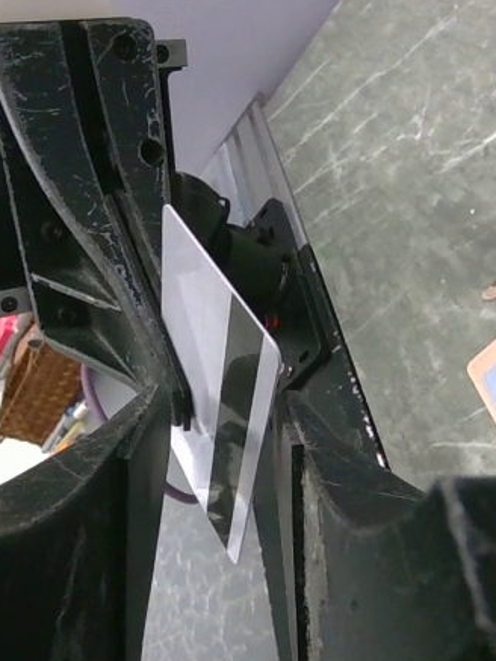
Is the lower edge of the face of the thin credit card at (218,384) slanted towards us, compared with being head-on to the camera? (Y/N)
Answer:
N
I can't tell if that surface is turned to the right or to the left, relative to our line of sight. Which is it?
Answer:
left
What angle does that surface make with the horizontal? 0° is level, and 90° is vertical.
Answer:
34 deg
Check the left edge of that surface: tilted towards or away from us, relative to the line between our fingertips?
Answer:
away
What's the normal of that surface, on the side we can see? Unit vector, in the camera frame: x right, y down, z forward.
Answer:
x=-0.86, y=0.25, z=-0.44
